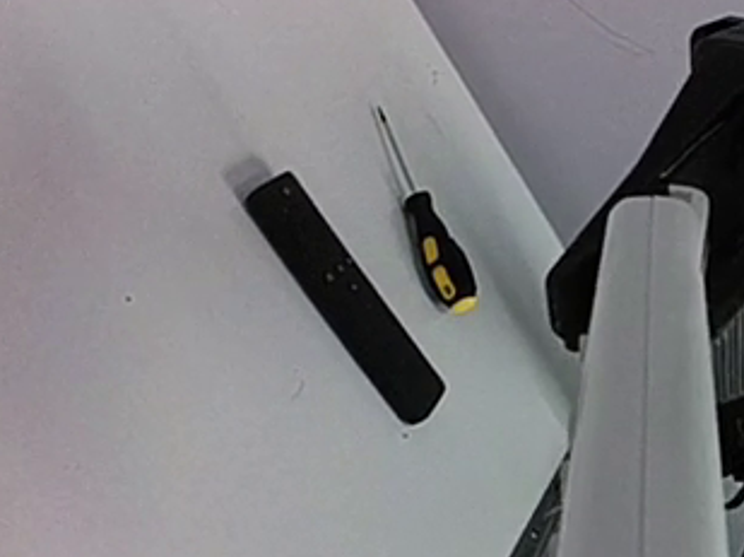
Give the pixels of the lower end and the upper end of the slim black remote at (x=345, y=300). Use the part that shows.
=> (x=431, y=413) and (x=262, y=185)
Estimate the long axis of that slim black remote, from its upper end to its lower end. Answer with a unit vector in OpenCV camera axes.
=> (0.59, 0.80, 0.10)
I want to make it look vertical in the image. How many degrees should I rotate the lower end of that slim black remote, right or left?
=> Turn it 36 degrees left
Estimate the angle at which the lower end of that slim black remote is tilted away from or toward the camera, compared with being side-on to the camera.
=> 6 degrees away
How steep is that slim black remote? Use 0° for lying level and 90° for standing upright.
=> 1 degree
